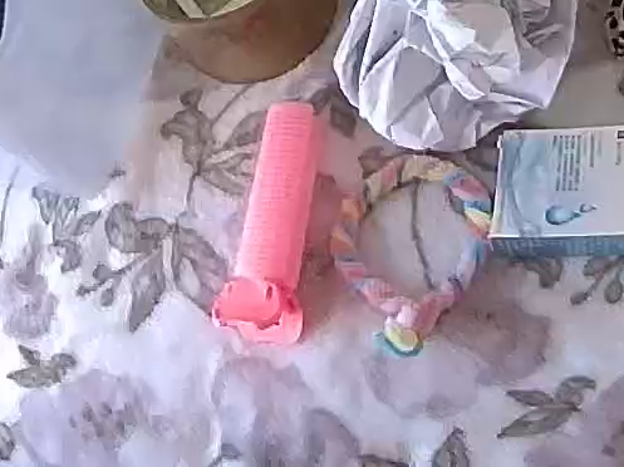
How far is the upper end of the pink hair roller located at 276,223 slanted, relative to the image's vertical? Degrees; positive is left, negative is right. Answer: -11
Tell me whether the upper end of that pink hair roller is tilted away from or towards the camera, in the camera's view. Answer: Away from the camera.
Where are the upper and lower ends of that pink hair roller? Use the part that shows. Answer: 299,101 and 252,343
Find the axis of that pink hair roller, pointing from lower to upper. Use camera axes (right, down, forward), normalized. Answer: x=0.15, y=-0.96, z=0.23
